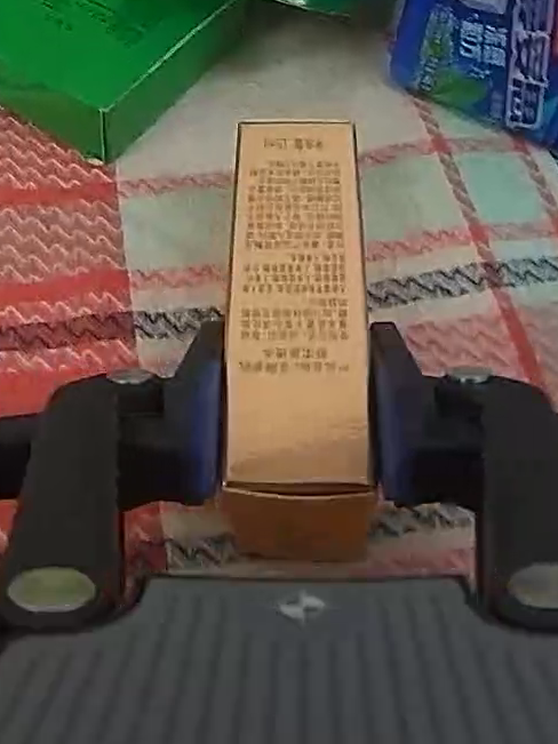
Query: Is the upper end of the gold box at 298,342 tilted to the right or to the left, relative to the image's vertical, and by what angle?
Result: 0 degrees
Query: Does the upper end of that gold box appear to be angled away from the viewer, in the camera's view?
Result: yes
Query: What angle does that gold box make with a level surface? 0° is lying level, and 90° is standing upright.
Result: 1 degree
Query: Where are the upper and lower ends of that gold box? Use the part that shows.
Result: 300,120 and 296,561
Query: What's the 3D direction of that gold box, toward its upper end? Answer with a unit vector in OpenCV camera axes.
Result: (0.02, -0.90, 0.43)
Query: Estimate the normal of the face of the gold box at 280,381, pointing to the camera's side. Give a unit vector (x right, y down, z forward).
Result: (-0.06, -0.41, -0.91)
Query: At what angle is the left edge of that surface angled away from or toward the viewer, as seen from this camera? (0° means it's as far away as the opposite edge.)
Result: 4 degrees away
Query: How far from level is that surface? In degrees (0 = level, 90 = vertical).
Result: 8 degrees
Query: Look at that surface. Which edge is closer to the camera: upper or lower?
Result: lower
